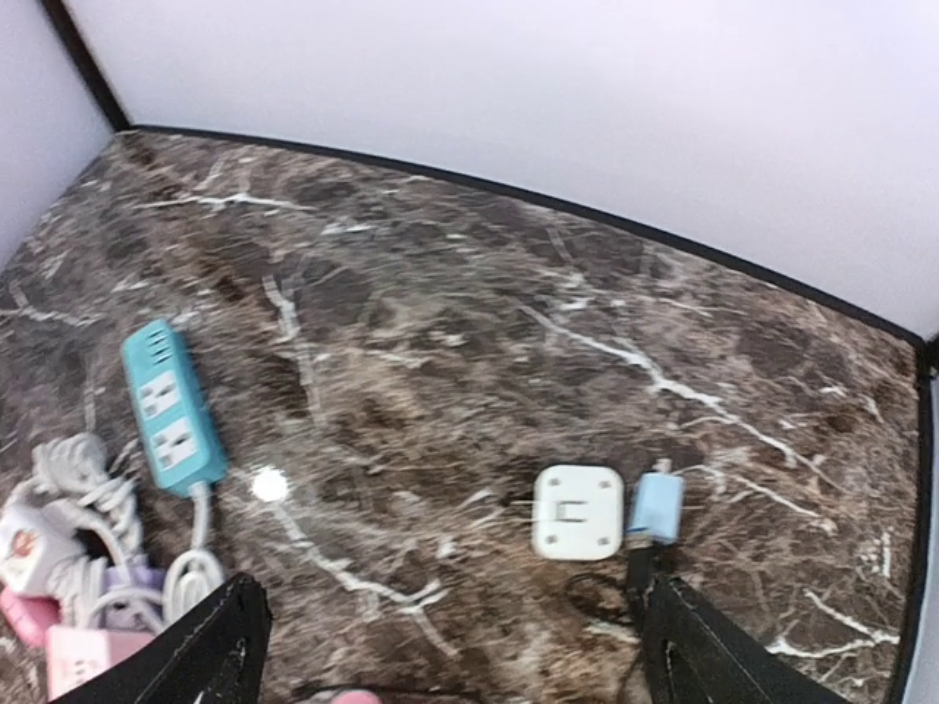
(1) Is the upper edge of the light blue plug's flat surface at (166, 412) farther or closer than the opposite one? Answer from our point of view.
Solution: farther
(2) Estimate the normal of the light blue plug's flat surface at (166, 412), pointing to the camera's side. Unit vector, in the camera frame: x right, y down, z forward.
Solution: [-0.04, -0.47, -0.88]
